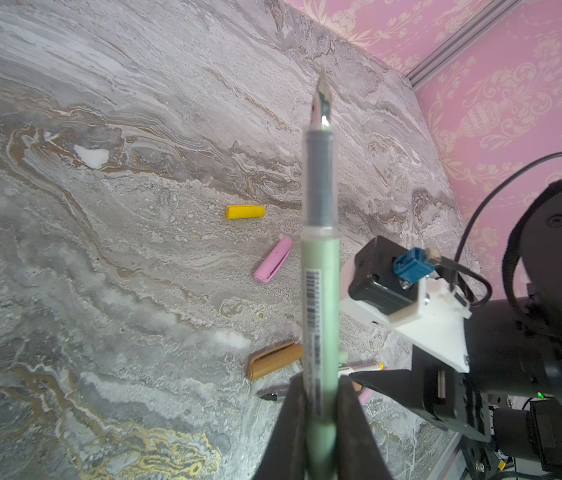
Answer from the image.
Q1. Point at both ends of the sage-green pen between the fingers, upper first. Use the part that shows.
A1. x=320, y=75 and x=322, y=479

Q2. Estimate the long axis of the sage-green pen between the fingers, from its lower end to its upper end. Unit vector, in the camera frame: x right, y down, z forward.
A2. (-0.02, -0.99, -0.12)

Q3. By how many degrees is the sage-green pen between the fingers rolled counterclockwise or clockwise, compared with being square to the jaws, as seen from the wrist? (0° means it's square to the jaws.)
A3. 0 degrees.

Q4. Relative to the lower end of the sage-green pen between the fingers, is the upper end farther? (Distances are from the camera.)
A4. Nope.

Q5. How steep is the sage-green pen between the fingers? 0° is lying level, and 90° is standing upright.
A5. 23 degrees.

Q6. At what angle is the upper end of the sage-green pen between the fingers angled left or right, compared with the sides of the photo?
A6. 0 degrees.

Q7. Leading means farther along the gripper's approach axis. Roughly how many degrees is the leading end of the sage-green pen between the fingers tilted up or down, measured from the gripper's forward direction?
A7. 69 degrees up.

